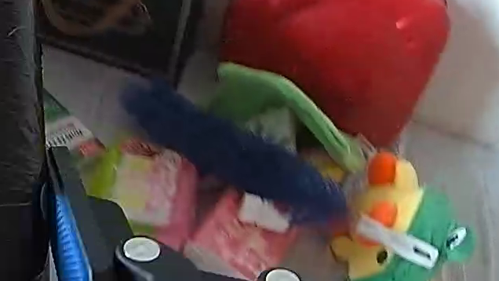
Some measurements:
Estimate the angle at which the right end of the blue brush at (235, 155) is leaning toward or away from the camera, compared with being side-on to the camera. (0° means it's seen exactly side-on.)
27 degrees toward the camera
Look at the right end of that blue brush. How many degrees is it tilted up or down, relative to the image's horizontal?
29 degrees down
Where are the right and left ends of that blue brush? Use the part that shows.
(344, 216) and (123, 95)
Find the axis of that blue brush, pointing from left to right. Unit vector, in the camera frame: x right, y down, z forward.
(0.82, 0.41, -0.41)
